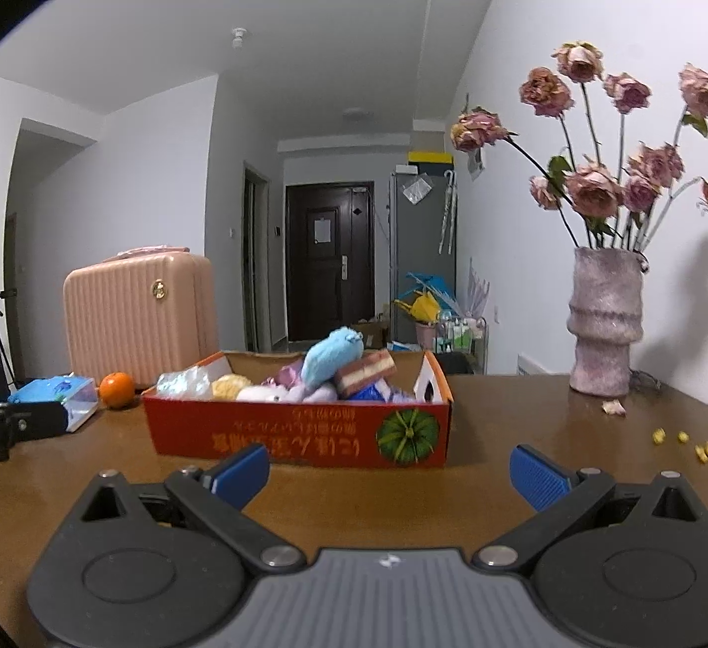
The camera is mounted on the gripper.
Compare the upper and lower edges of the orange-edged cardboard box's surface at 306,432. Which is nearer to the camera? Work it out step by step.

Normal (right, down, forward): x=-0.10, y=0.19, z=-0.98
Result: The upper edge.

